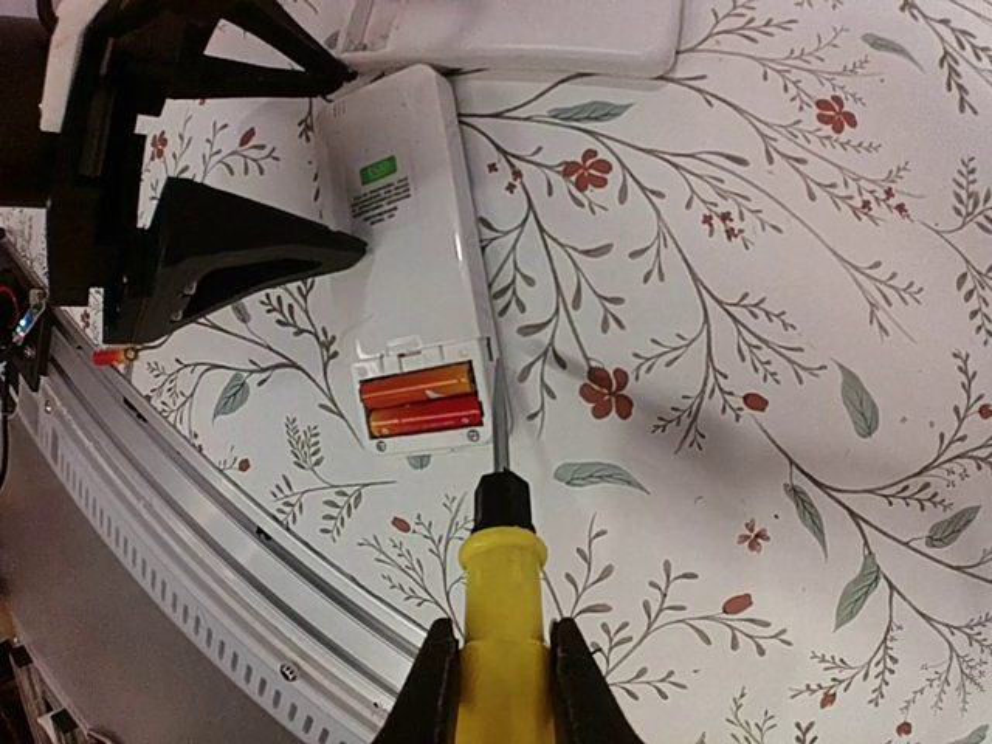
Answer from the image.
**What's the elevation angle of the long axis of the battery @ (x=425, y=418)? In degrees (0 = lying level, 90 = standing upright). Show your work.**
Ends: left (x=368, y=427); right (x=482, y=408)
Axis, right to left (right, down, forward): x=-0.94, y=0.18, z=0.28
Up: x=-0.34, y=0.06, z=-0.94
Result: 4 degrees

